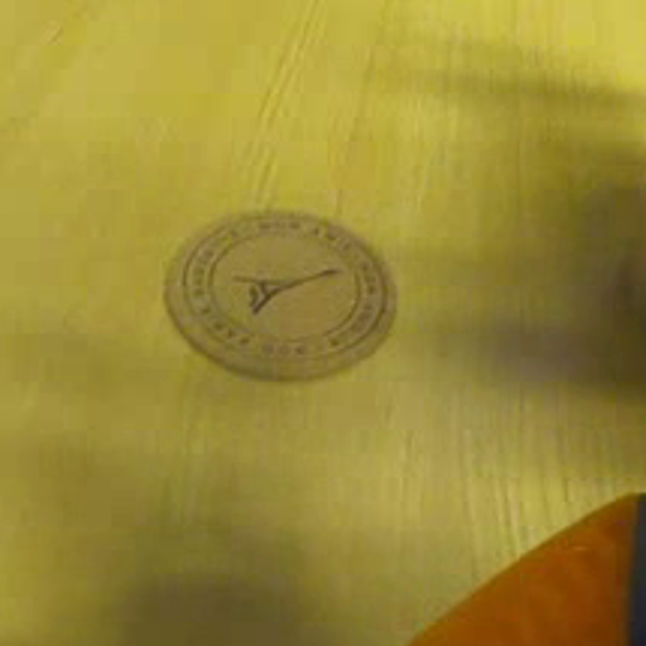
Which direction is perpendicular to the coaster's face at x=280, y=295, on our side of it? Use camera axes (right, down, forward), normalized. x=0.06, y=-0.61, z=-0.79
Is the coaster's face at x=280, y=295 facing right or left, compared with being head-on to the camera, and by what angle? right by 3 deg
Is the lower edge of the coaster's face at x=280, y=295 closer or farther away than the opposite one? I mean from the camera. closer
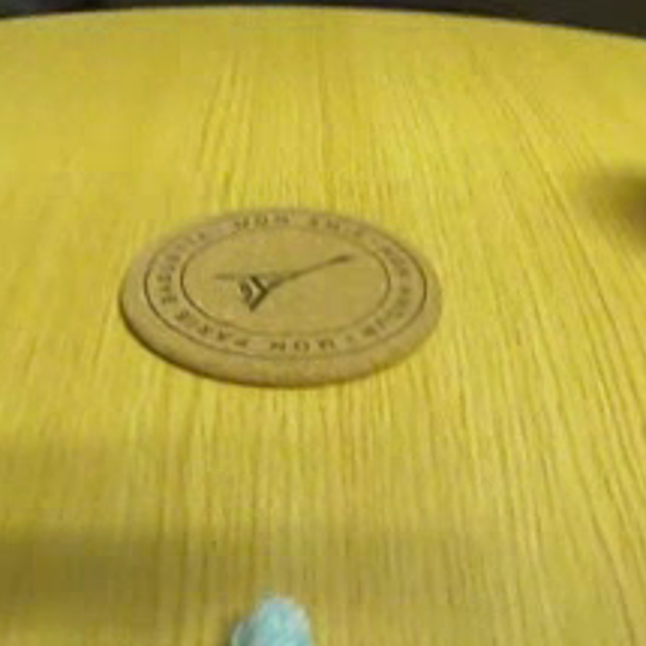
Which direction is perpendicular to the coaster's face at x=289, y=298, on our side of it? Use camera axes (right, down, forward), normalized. x=0.06, y=-0.80, z=-0.59
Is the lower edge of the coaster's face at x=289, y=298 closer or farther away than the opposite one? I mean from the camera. closer
